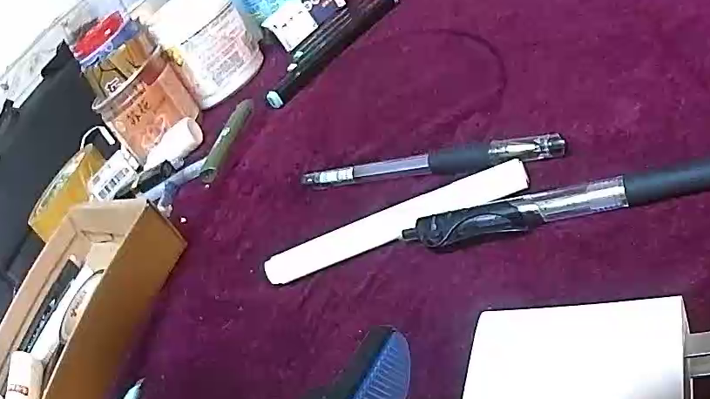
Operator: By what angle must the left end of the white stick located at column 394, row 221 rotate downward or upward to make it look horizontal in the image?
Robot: turn it upward by 23°
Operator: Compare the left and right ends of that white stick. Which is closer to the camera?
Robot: the right end
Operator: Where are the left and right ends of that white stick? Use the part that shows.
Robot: column 266, row 277 and column 525, row 166
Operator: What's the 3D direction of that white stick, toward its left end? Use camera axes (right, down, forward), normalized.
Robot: (-0.84, 0.37, 0.39)
